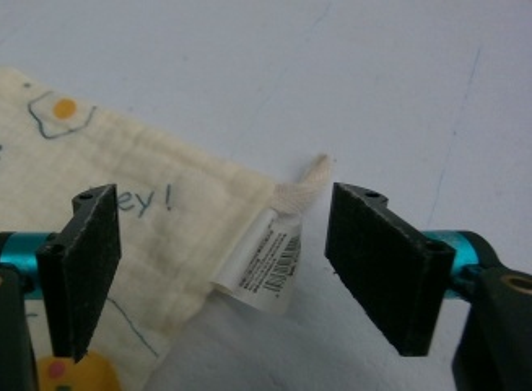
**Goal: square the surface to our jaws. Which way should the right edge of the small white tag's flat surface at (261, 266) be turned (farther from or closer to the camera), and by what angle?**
Turn it farther from the camera by 12 deg.

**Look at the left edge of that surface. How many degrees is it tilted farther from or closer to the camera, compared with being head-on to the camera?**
Farther from the camera by 3 deg.

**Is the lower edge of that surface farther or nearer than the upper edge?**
Nearer.

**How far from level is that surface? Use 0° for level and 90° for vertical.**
15 deg.

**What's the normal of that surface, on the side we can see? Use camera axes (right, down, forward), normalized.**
[-0.04, -0.65, -0.76]

